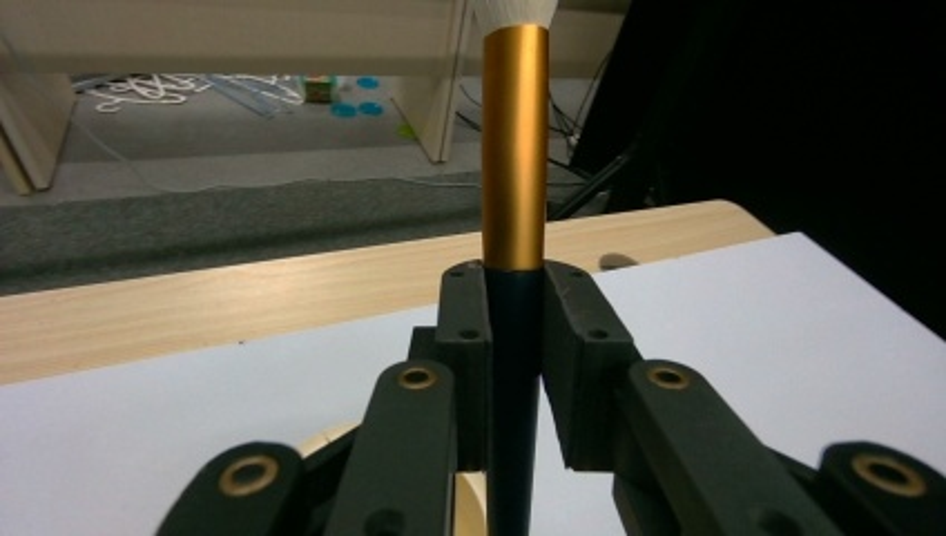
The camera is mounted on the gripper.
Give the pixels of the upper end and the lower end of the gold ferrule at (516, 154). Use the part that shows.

(516, 26) and (516, 269)

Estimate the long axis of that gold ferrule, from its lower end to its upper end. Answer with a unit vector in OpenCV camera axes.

x=-0.01, y=-0.99, z=-0.15

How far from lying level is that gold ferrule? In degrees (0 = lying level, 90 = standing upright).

53°.

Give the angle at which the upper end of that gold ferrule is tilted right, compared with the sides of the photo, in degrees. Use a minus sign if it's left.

0

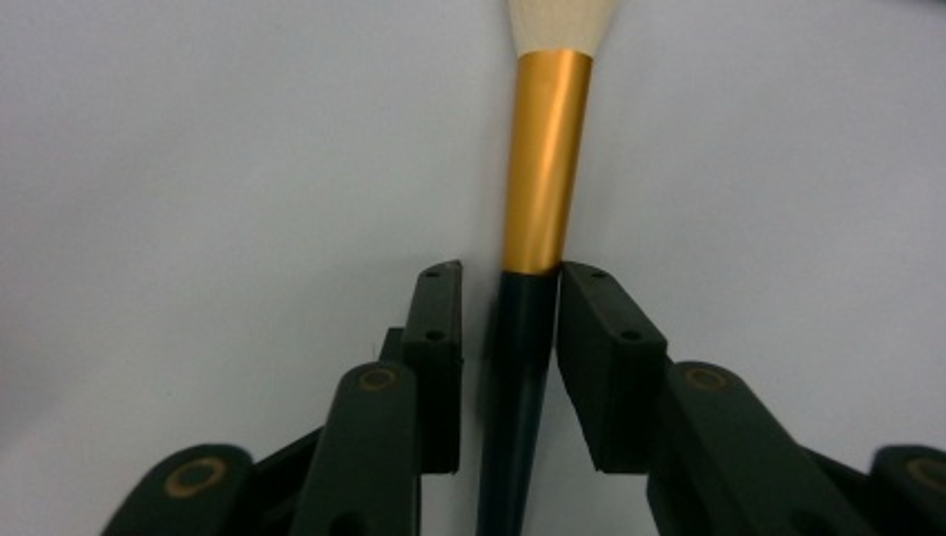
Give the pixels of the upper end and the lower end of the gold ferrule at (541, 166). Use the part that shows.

(553, 49) and (530, 273)

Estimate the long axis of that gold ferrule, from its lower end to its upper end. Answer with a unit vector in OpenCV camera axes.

x=0.09, y=-0.99, z=-0.10

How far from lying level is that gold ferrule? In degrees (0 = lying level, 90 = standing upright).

3°.

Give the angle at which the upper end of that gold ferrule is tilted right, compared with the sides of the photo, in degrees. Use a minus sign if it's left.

6

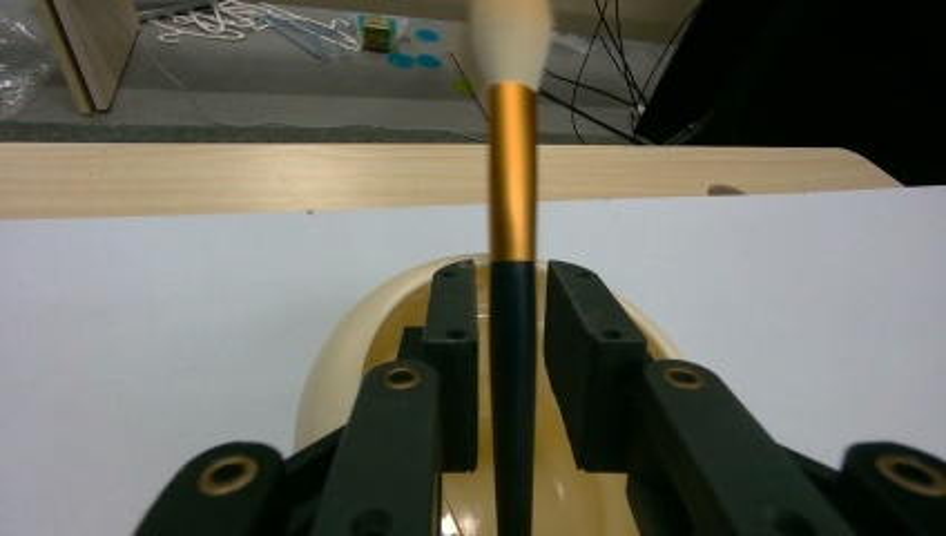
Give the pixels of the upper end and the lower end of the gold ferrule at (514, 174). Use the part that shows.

(513, 83) and (514, 260)

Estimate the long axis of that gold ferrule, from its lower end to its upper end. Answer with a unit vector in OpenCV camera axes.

x=-0.01, y=-1.00, z=-0.03

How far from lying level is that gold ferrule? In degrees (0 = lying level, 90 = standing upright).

44°.

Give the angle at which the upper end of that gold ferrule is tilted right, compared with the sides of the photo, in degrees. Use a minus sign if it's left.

0

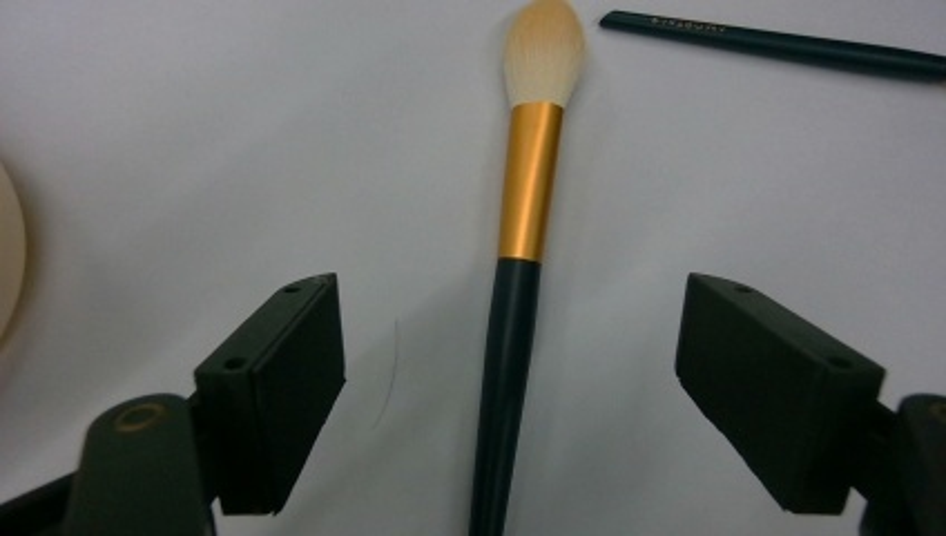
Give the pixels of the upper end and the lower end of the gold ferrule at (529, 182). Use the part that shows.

(538, 102) and (519, 258)

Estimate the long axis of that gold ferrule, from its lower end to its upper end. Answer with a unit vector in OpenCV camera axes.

x=0.13, y=-0.99, z=0.10

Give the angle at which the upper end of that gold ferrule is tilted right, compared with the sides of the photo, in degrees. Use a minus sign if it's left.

7

